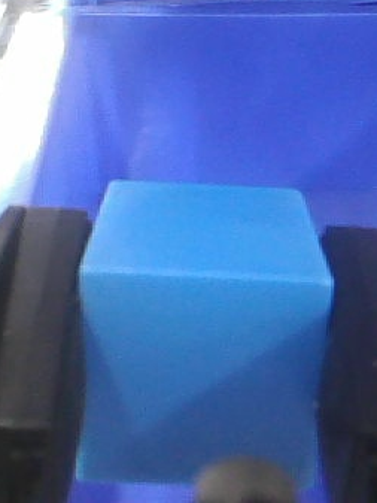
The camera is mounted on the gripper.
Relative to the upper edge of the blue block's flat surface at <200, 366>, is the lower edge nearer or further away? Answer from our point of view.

Further away

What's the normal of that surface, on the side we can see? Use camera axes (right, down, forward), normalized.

[-0.02, 0.51, -0.86]

